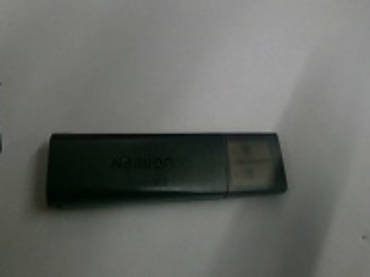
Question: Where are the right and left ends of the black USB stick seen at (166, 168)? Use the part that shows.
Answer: (285, 168) and (47, 167)

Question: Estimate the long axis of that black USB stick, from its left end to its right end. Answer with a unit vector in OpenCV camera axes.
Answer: x=0.99, y=0.00, z=0.14

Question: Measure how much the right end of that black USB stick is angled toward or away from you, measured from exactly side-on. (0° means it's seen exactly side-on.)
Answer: away by 6 degrees

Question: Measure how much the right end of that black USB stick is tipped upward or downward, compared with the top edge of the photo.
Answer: 0 degrees

